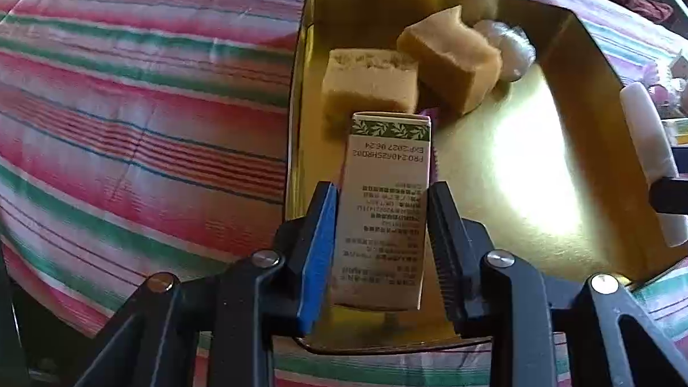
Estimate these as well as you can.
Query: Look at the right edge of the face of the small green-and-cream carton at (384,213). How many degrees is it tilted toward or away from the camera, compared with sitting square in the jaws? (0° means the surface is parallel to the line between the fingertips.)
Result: 2° toward
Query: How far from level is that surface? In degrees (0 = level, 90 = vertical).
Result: 15°
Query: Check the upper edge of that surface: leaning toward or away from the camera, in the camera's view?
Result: Away
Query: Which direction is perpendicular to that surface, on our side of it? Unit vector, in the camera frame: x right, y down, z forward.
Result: (-0.13, -0.26, -0.96)
